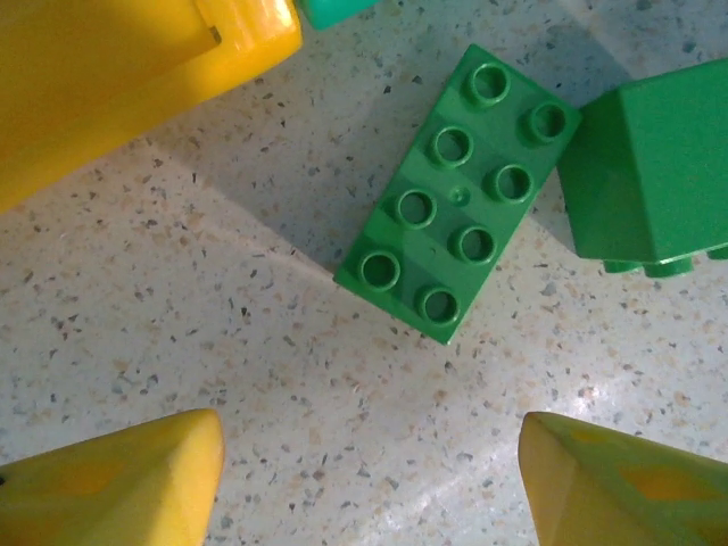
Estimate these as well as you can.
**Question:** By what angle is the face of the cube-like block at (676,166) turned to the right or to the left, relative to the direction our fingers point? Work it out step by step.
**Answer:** Normal (right, down, forward): (0.05, 0.07, -1.00)
Fingers: (0.02, -0.46, 0.89)
Result: Right by 5 degrees.

